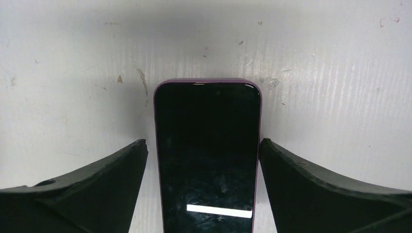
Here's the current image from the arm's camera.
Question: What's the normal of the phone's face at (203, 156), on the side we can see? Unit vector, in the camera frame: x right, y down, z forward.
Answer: (-0.07, 0.23, -0.97)

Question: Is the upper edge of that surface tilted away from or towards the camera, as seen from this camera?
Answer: towards the camera

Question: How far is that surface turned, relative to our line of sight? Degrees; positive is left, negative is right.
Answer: 5

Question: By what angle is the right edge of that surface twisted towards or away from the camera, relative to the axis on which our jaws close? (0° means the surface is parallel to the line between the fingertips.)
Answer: towards the camera by 3°

